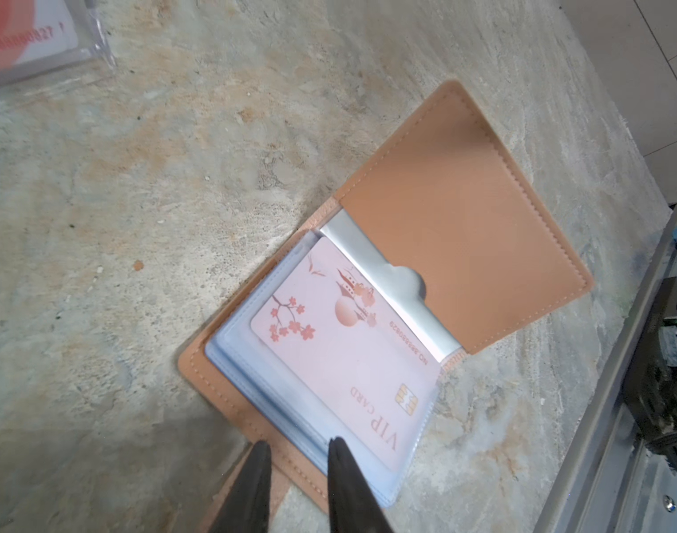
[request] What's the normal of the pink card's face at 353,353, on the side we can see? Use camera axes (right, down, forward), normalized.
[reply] [0.58, -0.36, -0.73]
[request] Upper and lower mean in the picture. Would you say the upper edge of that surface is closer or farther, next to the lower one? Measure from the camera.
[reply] Farther
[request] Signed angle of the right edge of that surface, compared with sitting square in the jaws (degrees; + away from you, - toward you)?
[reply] 29
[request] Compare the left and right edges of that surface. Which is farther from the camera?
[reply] Right
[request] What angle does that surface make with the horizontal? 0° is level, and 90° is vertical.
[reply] 7°
